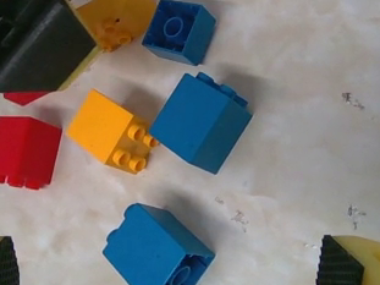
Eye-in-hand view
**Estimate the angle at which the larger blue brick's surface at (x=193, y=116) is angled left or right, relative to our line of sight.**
29° left.

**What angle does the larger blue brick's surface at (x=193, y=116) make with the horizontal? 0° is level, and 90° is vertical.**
0°.

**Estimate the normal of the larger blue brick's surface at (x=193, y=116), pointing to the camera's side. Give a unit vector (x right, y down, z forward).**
x=-0.47, y=-0.23, z=-0.85

